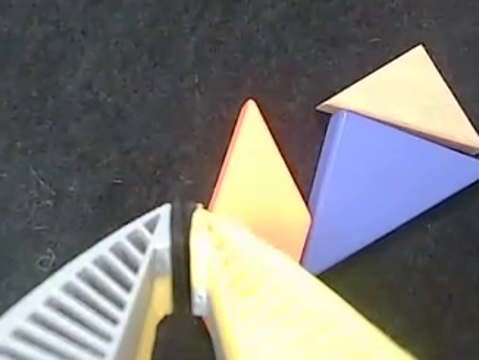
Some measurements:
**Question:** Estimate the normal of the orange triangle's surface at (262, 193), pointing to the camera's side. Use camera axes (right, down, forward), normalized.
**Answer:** [0.20, -0.12, -0.97]

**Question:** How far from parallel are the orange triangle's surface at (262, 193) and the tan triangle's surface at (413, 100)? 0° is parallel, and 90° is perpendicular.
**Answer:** 2°

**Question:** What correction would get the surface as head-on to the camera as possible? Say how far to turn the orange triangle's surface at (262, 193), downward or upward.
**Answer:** turn it downward by 6°

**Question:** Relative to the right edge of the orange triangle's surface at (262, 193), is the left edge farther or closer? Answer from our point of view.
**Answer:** closer

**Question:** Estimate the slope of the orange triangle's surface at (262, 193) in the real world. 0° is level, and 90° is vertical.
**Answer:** 3°

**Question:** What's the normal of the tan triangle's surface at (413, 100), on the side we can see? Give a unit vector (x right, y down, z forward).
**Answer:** [0.21, -0.09, -0.97]

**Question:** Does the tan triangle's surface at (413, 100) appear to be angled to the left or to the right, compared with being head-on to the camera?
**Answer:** to the right

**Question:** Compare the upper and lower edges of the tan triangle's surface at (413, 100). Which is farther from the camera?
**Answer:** the upper edge

